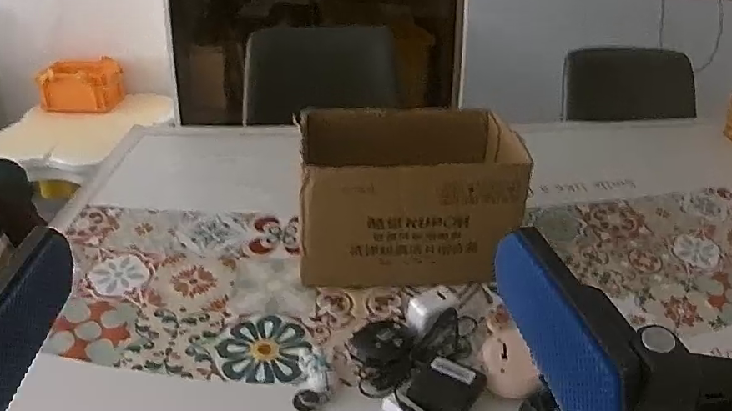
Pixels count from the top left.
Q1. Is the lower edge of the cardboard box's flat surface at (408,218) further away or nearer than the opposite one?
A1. Further away

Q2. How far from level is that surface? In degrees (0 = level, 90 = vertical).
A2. 89°

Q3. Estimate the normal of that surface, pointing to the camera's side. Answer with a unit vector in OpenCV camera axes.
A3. (0.03, 0.54, -0.84)

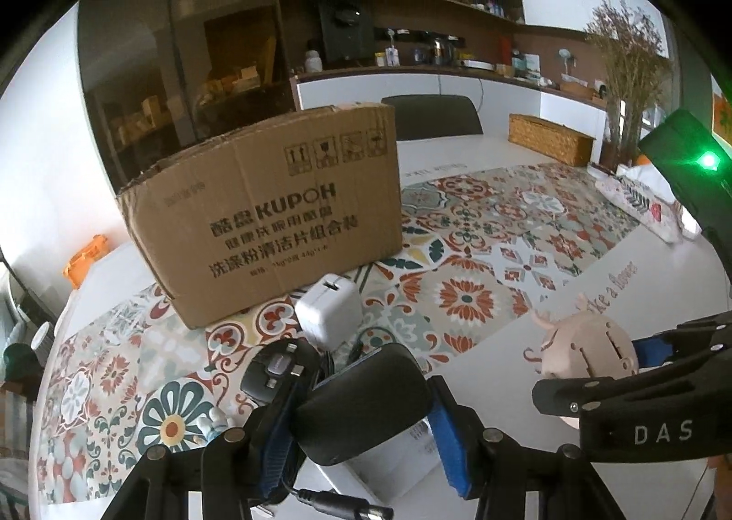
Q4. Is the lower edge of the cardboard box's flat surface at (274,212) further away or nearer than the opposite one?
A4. Further away

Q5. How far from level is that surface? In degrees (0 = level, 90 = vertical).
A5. 89°

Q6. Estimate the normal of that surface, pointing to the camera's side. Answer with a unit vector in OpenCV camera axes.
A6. (0.42, 0.52, -0.75)

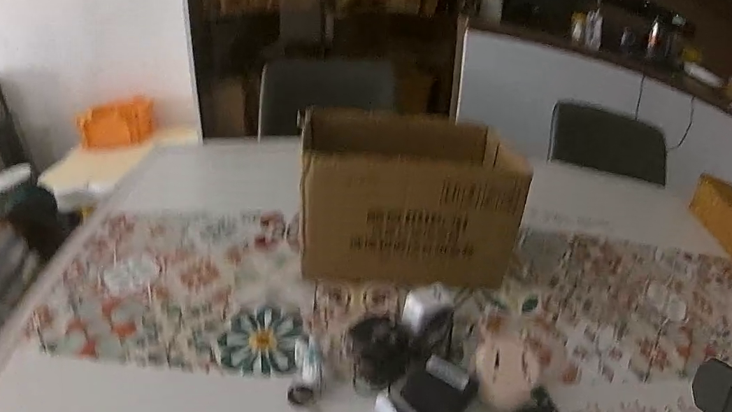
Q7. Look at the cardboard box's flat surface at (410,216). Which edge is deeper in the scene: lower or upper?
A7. The lower edge

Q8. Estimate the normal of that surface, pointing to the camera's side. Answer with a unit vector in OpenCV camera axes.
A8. (0.01, 0.50, -0.87)

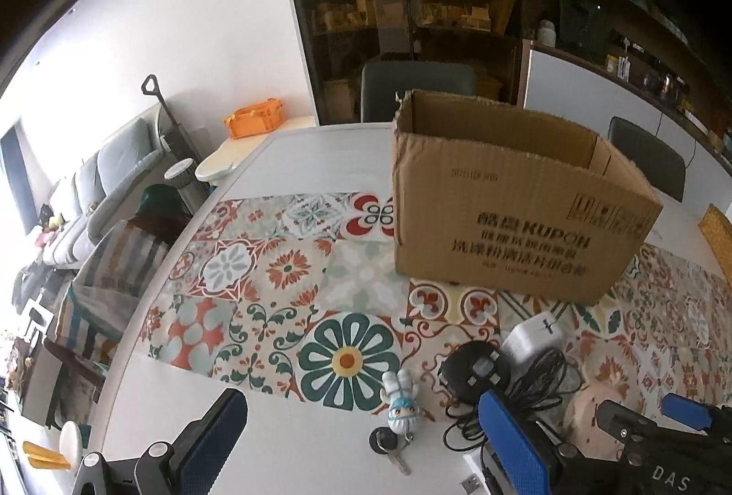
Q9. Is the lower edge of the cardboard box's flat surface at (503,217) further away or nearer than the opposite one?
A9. Further away

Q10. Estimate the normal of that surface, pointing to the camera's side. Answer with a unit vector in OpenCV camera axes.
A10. (-0.22, 0.72, -0.66)

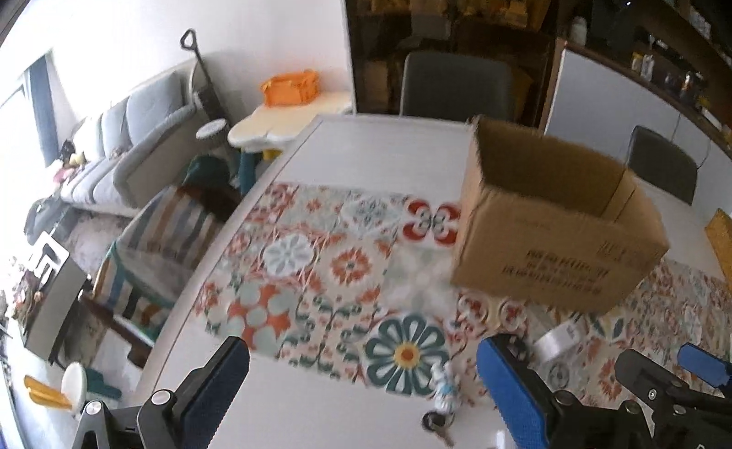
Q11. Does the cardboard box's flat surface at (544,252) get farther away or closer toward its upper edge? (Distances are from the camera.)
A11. Closer

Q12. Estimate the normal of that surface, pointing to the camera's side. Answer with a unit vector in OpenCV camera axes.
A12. (-0.30, 0.71, -0.63)

